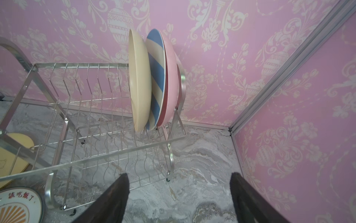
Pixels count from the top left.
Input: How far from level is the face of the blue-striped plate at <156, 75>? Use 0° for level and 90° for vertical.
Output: 79°.
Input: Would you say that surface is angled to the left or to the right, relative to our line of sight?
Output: To the left.
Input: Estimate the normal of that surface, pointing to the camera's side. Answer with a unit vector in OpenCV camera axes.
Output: x=-0.86, y=0.00, z=-0.50
